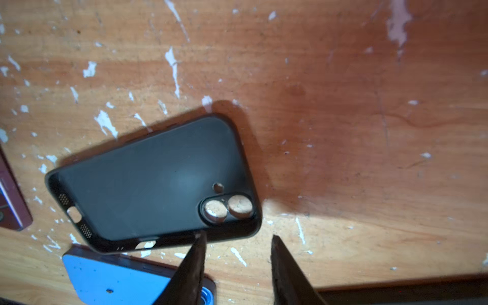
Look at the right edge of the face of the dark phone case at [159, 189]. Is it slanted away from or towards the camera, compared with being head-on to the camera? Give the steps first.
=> Normal (right, down, forward): x=-0.14, y=0.40, z=-0.91
Result: towards
